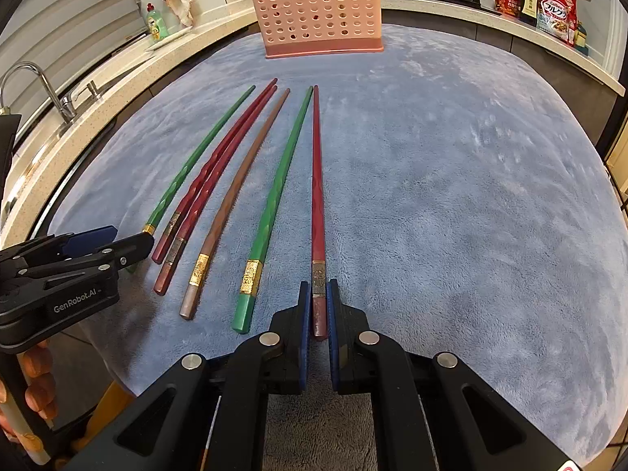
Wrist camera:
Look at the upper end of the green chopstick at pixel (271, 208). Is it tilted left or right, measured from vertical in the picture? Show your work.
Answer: Ends: upper (312, 87); lower (239, 332)
Result: right
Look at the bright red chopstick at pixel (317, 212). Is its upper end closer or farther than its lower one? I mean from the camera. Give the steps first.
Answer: Ends: upper (316, 85); lower (319, 339)
Axis, lower to upper (right, down, forward): [0.00, -0.85, 0.52]
Result: farther
